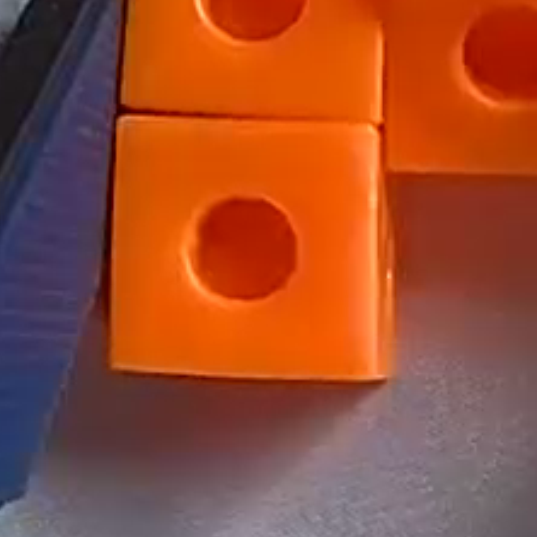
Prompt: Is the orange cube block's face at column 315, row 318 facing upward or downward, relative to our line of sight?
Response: Downward.

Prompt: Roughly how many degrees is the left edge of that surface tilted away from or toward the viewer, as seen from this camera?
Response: Away from the viewer by 3°.

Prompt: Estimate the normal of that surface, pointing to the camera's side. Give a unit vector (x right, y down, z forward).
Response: x=-0.08, y=0.19, z=-0.98

